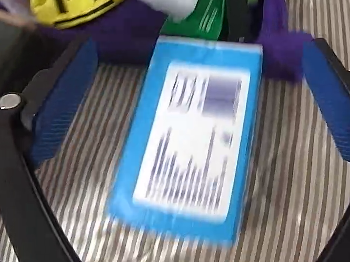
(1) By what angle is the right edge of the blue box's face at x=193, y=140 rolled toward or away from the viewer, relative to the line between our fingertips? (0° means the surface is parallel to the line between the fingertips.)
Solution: 7° toward the viewer
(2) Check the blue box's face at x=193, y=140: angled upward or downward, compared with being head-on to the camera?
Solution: Upward
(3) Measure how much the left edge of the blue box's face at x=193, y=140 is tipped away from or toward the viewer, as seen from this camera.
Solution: 8° away from the viewer
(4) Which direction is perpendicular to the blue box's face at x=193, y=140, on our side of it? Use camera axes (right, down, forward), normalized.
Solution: [-0.19, -0.21, -0.96]
